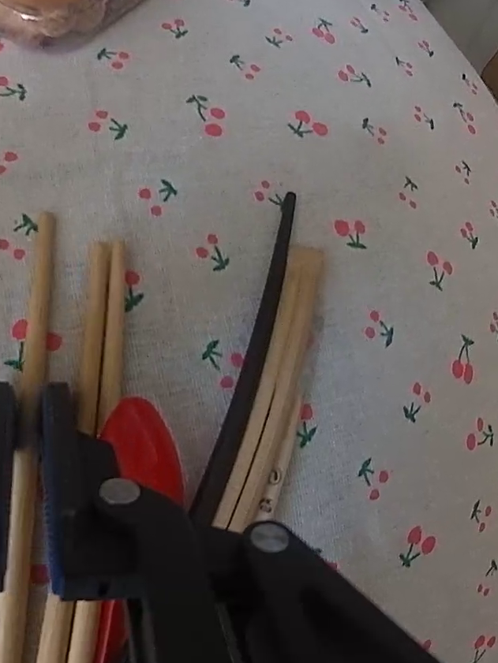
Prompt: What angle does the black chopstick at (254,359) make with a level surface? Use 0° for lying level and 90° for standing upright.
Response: 3°

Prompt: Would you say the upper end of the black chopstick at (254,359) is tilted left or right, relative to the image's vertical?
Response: Right

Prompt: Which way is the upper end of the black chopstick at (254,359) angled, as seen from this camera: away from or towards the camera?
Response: Away

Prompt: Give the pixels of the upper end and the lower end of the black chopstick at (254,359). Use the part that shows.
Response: (291,192) and (198,521)

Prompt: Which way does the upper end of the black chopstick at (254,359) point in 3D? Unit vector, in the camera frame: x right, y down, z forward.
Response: [0.24, -0.89, 0.39]

